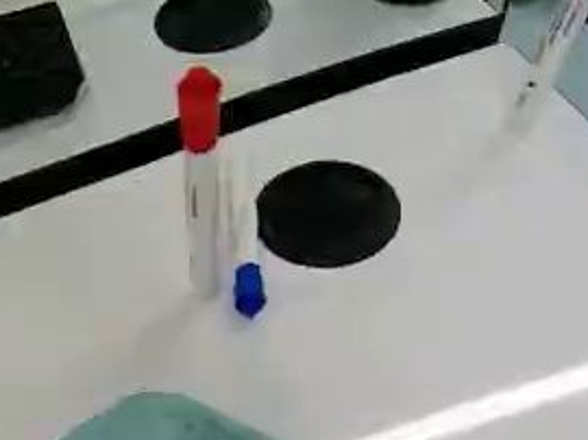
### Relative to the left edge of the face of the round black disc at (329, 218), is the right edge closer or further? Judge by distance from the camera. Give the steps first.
Normal (right, down, forward): [0.09, -0.75, -0.65]
Result: Further

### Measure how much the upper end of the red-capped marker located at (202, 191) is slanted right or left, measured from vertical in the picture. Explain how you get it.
Ends: upper (197, 66); lower (206, 295)
Result: 2 deg left

